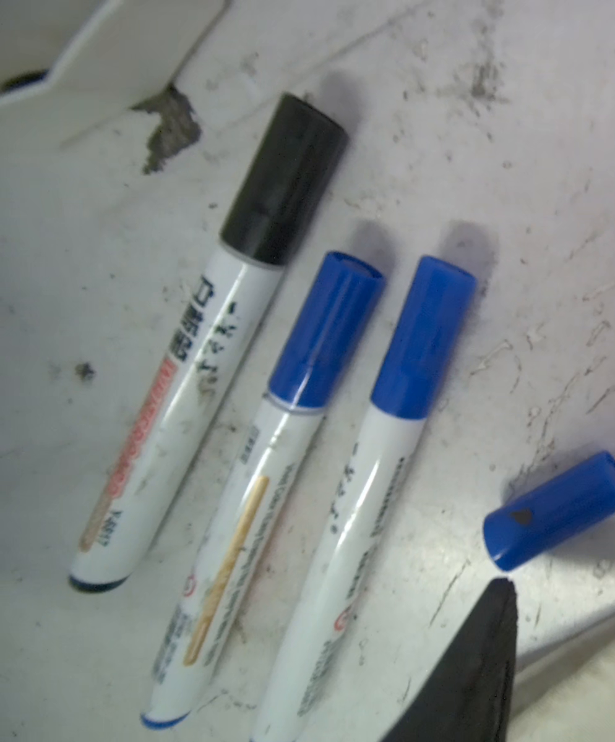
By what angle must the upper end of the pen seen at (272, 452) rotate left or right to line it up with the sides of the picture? turn it 24 degrees left
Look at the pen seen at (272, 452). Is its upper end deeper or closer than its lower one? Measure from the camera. closer
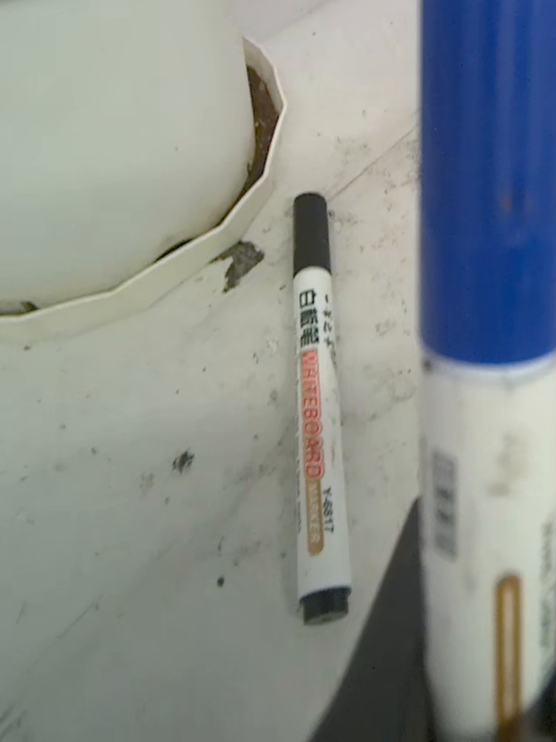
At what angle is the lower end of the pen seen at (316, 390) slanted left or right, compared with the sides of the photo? 2 degrees right
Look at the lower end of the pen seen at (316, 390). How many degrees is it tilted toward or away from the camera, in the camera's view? 26 degrees toward
